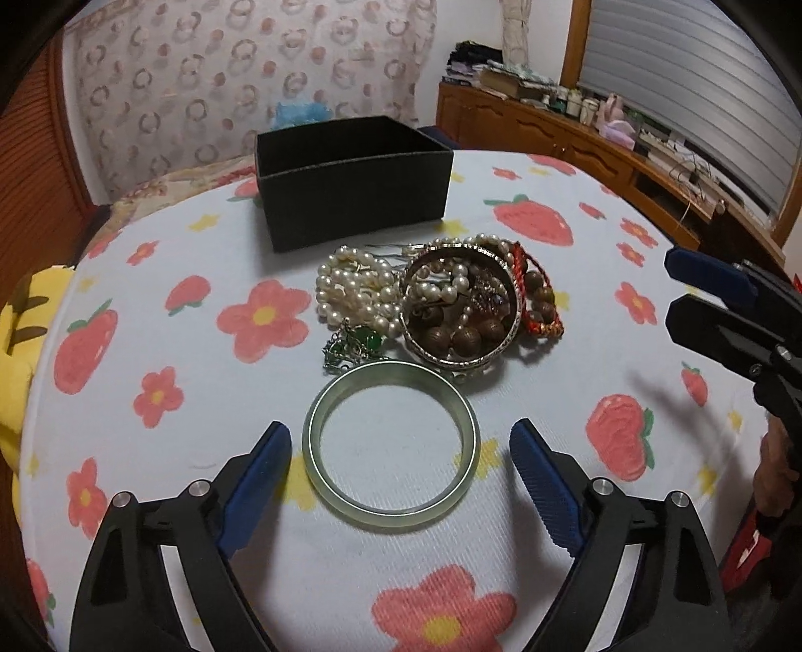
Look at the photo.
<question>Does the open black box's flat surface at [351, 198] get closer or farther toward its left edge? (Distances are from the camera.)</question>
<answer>closer</answer>
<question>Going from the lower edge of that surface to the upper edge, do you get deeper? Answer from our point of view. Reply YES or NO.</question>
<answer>NO</answer>
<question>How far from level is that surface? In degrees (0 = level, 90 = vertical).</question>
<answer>89 degrees</answer>
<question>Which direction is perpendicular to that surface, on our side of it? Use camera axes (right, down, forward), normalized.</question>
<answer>x=0.40, y=0.73, z=-0.55</answer>
